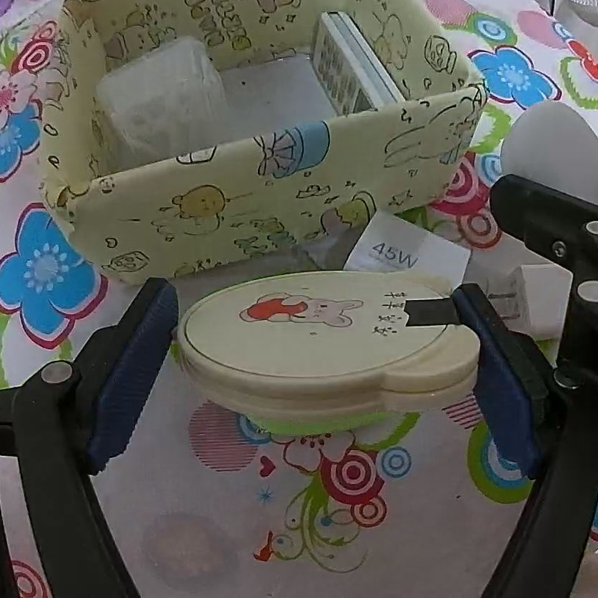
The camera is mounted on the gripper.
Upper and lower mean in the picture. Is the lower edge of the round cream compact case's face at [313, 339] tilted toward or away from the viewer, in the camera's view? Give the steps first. Normal (right, down, forward): x=-0.07, y=-0.87, z=-0.48
Result: toward
